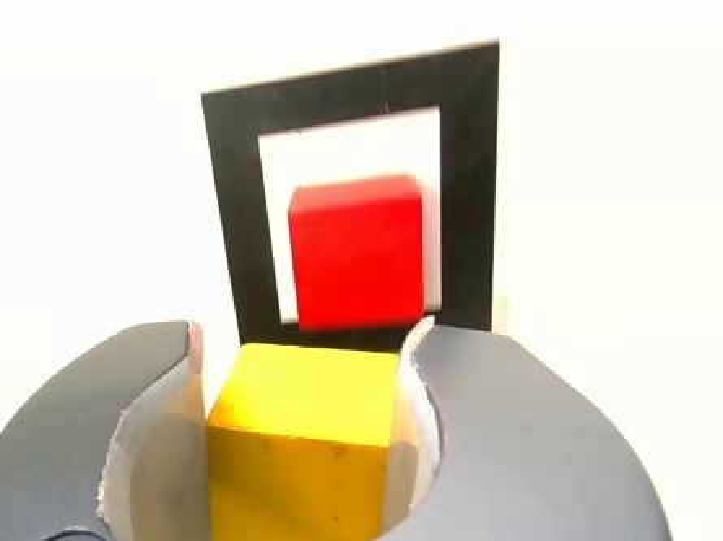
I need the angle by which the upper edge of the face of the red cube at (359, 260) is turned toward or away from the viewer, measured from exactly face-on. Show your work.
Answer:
Normal (right, down, forward): (0.05, 0.23, -0.97)
Result: toward by 12 deg
